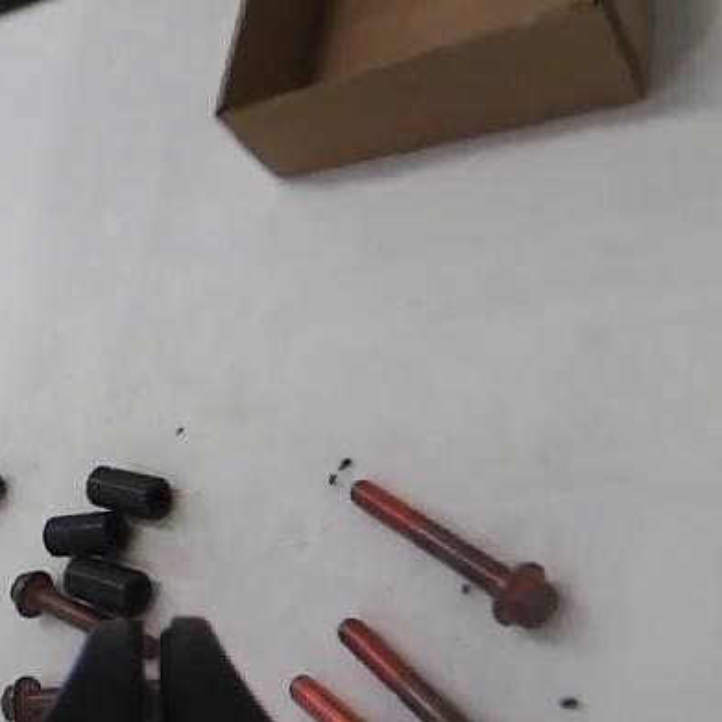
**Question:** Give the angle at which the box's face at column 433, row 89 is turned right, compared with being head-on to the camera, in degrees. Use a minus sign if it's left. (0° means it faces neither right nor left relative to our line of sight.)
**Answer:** -5

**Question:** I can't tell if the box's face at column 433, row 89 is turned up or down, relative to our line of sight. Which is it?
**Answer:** down

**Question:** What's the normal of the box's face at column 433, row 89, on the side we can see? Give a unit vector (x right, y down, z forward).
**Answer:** (-0.11, 0.93, -0.34)

